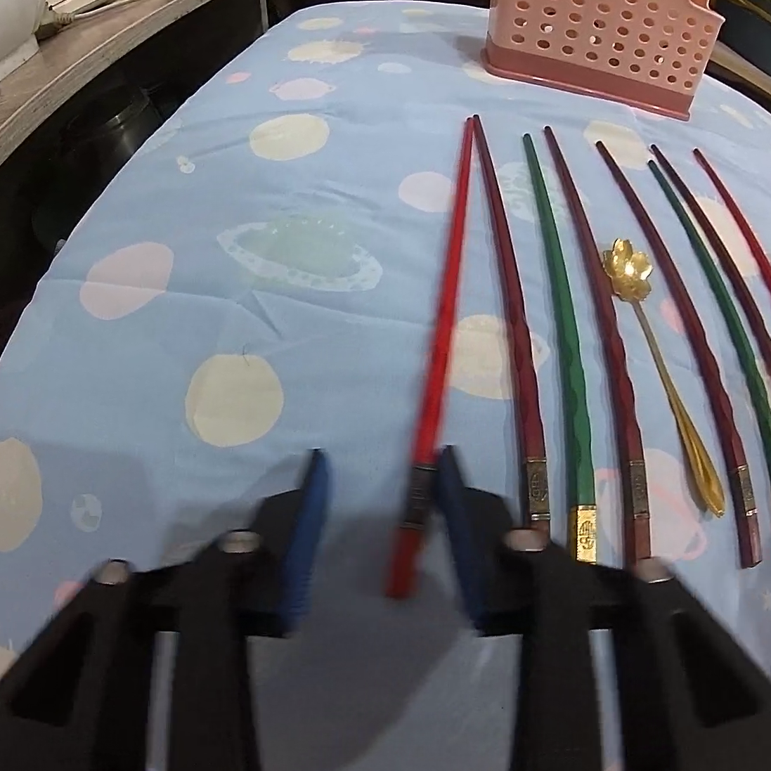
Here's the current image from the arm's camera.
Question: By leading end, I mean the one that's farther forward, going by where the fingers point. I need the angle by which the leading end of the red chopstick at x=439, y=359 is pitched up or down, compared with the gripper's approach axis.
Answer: up by 45 degrees

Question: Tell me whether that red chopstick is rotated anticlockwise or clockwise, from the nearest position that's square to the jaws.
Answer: clockwise

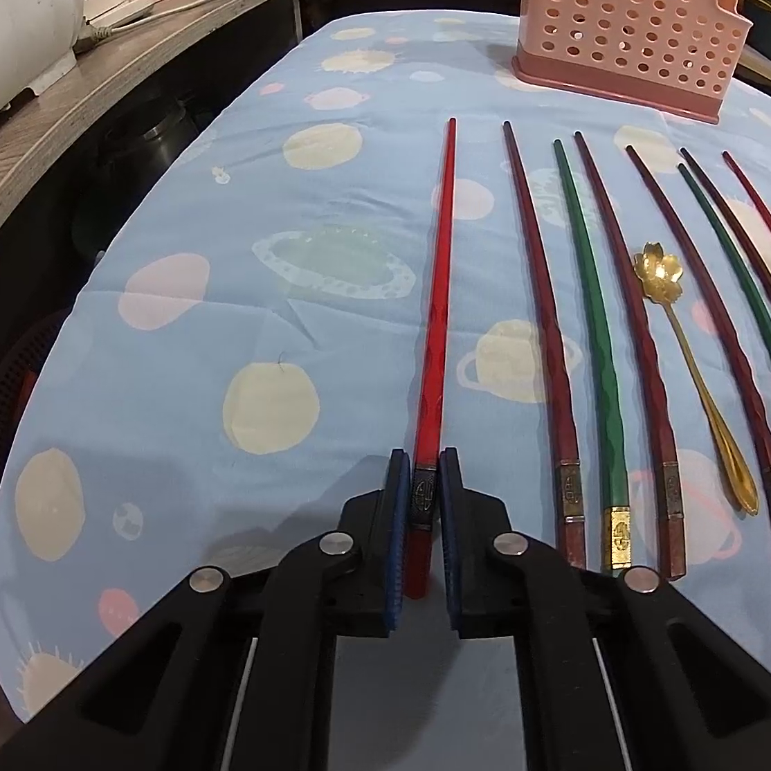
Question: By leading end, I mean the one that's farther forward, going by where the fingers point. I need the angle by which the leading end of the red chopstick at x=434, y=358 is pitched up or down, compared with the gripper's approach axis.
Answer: up by 43 degrees

